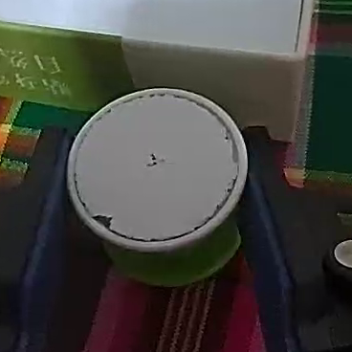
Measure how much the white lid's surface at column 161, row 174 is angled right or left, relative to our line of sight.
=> left by 7 degrees
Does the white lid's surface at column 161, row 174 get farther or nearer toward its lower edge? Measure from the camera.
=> nearer
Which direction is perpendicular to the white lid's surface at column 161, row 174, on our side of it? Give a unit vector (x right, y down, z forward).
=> (-0.09, -0.40, -0.91)
